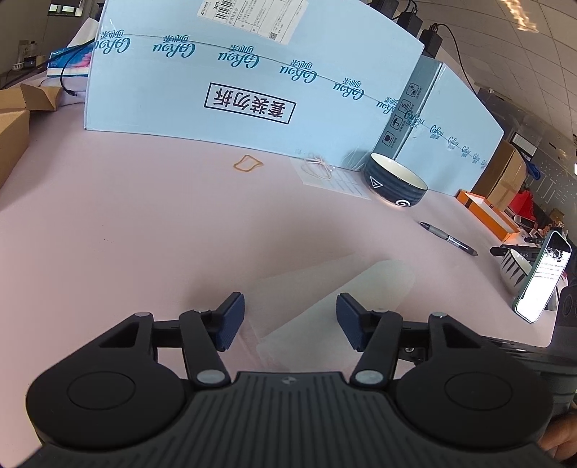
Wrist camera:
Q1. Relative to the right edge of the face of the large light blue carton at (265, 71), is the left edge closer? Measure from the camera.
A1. yes

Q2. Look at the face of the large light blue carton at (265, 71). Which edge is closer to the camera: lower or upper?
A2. the upper edge

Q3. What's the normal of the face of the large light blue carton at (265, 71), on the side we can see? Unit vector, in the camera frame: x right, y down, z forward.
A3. (0.30, 0.66, -0.69)

